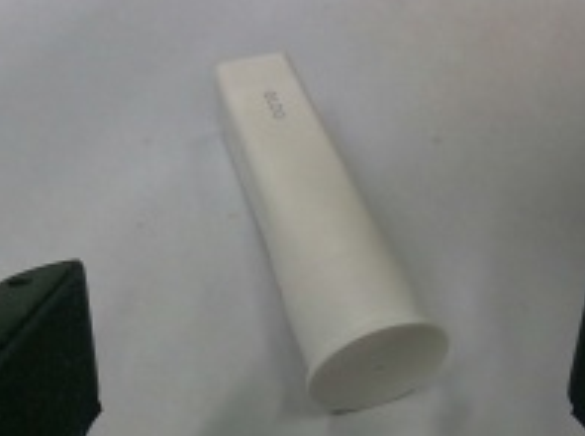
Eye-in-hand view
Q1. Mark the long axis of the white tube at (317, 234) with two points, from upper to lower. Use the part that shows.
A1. (242, 53) and (387, 403)

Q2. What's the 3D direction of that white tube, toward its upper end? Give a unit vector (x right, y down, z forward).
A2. x=-0.28, y=-0.70, z=0.66

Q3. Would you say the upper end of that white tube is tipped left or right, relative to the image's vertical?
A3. Left

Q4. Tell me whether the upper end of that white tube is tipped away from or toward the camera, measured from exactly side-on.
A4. Away from the camera

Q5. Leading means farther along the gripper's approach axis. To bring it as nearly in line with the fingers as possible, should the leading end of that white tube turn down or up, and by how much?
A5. Turn it 39° down

